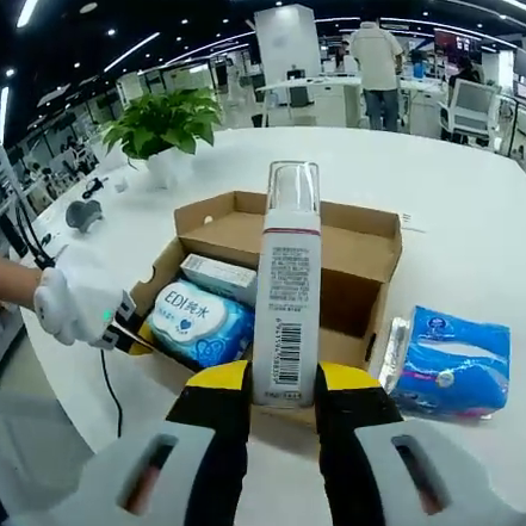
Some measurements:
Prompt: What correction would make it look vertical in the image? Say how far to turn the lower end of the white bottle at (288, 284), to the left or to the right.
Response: turn it right by 3 degrees

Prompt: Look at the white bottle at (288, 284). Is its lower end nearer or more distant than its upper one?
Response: nearer

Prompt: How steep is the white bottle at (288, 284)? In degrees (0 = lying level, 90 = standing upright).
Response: 31 degrees

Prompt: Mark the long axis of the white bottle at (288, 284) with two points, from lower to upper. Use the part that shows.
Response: (281, 407) and (294, 160)

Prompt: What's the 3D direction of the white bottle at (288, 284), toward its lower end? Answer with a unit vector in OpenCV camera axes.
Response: [-0.07, 0.97, -0.22]

